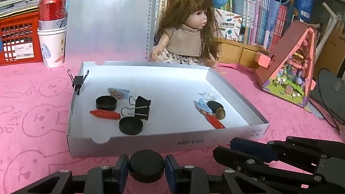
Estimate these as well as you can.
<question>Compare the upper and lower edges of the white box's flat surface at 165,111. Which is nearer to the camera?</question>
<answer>the lower edge</answer>
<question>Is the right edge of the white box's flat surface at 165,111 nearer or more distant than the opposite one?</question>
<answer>more distant</answer>
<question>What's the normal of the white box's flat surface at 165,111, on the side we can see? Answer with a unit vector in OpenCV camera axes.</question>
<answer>[0.21, -0.84, -0.49]</answer>
